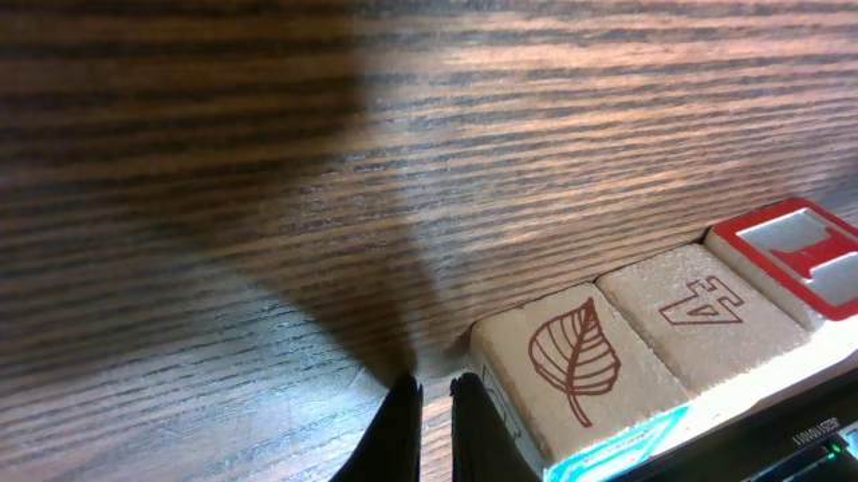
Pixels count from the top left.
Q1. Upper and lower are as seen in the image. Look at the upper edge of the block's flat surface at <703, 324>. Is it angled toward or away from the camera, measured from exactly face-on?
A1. away

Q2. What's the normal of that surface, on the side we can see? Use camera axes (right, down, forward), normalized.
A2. (-0.06, -0.68, -0.74)

